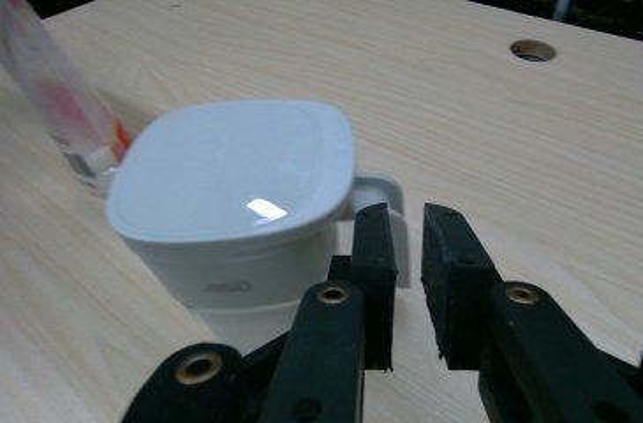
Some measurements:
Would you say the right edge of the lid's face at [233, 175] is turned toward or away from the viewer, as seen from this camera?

toward

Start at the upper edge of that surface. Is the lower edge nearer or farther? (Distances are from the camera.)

nearer

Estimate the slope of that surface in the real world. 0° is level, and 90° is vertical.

1 deg

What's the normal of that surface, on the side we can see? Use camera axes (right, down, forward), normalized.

x=-0.11, y=-0.63, z=-0.77

